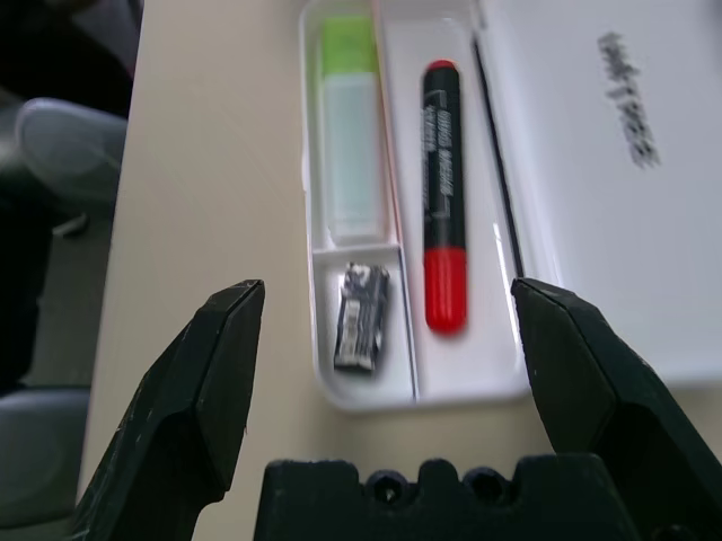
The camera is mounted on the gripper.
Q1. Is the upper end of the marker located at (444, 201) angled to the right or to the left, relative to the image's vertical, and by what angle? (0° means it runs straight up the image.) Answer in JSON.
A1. {"direction": "none", "degrees": 0}

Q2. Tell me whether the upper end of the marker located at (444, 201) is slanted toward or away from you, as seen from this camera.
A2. Away

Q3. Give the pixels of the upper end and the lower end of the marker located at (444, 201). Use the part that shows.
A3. (443, 59) and (444, 333)

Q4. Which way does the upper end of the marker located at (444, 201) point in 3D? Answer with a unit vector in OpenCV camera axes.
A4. (0.04, -0.97, 0.26)

